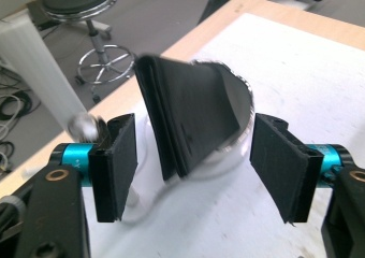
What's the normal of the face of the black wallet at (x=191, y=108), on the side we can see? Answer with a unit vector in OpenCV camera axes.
x=0.88, y=-0.22, z=-0.42
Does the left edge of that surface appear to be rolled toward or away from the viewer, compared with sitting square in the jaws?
toward the viewer
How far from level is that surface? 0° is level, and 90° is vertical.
66°
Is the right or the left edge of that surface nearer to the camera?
the left edge
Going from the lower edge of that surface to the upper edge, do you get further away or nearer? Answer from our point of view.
further away
